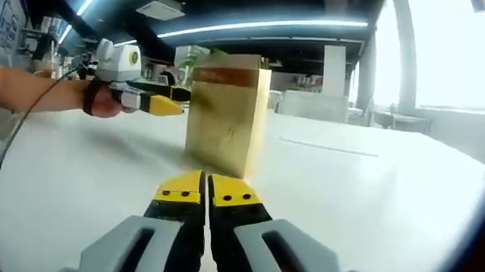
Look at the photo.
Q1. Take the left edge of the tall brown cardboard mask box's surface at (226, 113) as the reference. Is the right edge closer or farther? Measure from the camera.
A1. closer

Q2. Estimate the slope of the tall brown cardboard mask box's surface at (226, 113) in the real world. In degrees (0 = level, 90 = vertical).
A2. 90°

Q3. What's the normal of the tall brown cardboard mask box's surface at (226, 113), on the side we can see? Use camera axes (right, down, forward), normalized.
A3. [-0.49, 0.15, -0.86]

